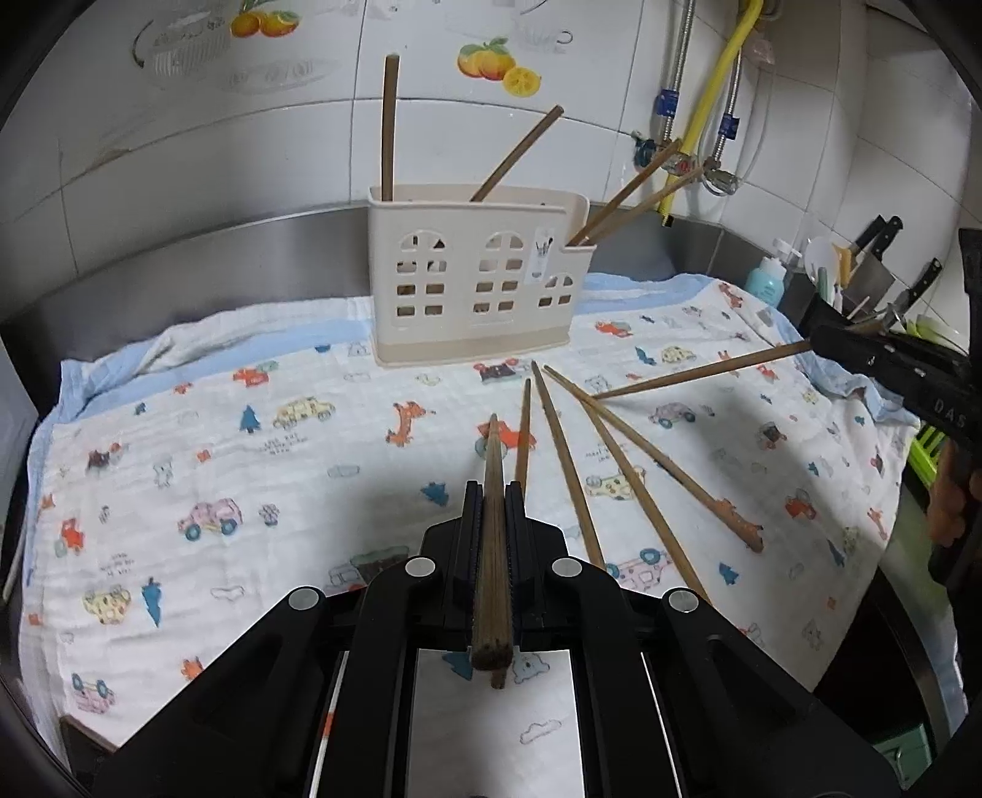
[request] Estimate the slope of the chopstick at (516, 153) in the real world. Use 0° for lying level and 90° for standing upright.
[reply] 59 deg
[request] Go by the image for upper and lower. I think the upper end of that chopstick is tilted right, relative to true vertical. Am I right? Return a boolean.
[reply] true
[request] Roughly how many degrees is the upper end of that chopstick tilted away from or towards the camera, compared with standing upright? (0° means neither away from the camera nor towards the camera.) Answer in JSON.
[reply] {"direction": "towards", "degrees": 4}
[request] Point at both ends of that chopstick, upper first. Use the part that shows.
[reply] (561, 106) and (473, 203)
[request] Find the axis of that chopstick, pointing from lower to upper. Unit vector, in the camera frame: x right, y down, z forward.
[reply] [0.61, -0.51, -0.61]
